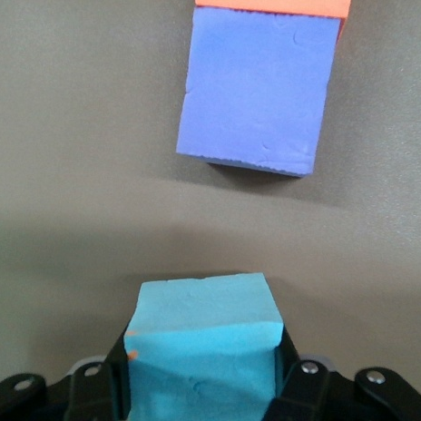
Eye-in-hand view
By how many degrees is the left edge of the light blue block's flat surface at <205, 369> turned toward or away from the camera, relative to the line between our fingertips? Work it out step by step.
Normal (right, down, forward): (0.04, 0.12, -0.99)
Line between the fingertips: (1.00, -0.01, -0.05)
Result: 5° toward the camera
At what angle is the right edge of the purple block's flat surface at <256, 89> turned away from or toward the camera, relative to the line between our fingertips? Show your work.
Normal (right, down, forward): (-0.23, 0.09, -0.97)
Line between the fingertips: (1.00, -0.01, -0.05)
Result: 10° toward the camera
